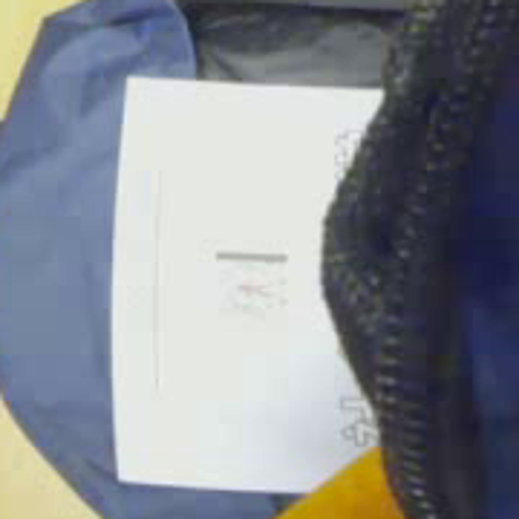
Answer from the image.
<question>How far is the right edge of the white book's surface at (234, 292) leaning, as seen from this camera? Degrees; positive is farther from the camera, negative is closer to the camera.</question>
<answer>-6</answer>
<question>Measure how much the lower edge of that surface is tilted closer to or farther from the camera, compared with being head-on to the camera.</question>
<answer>1° closer</answer>
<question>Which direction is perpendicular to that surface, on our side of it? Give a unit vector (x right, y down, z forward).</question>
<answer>[-0.08, -0.06, -1.00]</answer>
